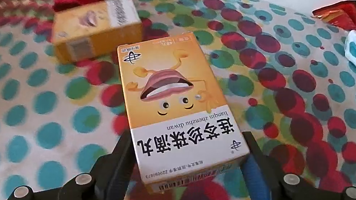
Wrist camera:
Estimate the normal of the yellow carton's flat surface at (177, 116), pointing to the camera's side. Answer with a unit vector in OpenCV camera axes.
x=-0.04, y=-0.55, z=-0.84
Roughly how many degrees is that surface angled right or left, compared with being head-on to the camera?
2° left
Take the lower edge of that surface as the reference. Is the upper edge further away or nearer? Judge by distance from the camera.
Further away
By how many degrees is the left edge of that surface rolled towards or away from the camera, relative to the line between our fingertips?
0°
